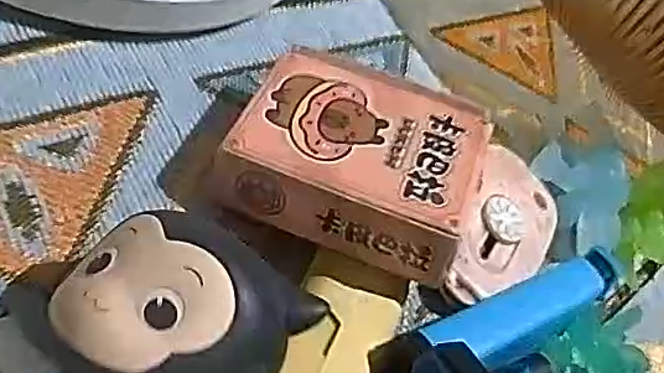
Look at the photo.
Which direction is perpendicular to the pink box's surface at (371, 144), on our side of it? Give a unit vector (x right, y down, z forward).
[0.17, -0.69, -0.70]
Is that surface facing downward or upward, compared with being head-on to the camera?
up
